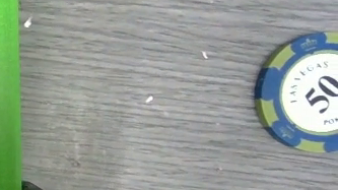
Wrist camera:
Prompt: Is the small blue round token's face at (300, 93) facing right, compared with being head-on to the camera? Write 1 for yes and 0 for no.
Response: 1

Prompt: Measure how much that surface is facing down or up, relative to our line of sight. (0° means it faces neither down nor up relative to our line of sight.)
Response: up by 2°

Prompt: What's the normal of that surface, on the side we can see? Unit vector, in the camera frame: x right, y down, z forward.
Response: (0.46, -0.04, -0.89)

